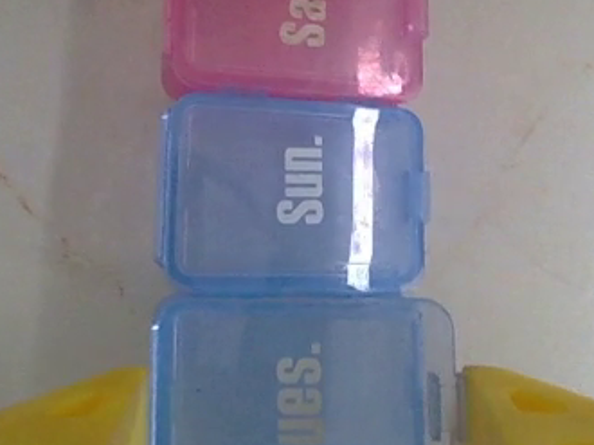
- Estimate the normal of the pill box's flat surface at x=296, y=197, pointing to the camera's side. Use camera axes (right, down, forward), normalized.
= (0.10, 0.07, -0.99)
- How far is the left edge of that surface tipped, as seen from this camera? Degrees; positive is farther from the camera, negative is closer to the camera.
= -6
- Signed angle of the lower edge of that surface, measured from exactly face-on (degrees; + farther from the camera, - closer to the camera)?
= 2
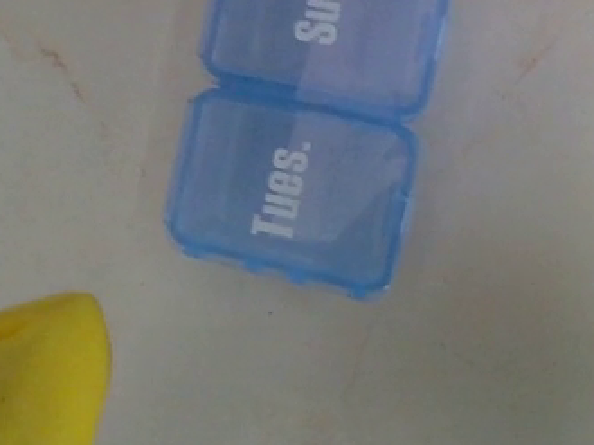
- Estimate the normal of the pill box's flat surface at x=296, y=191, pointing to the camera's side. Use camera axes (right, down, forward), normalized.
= (-0.26, 0.15, -0.96)
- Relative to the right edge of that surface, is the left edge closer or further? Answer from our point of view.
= Further
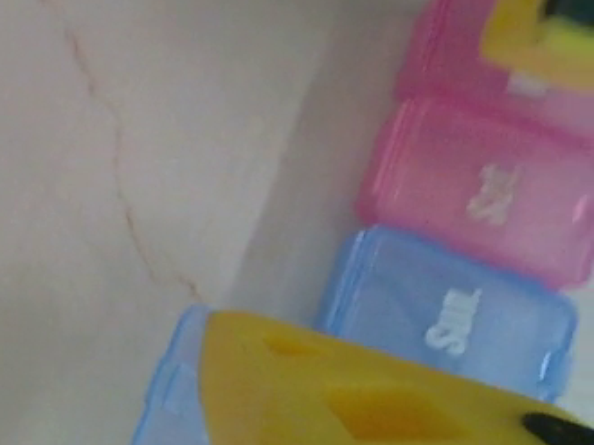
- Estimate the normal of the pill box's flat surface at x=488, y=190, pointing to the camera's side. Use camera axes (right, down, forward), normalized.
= (0.21, -0.06, -0.97)
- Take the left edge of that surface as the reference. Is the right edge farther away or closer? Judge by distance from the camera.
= Farther away
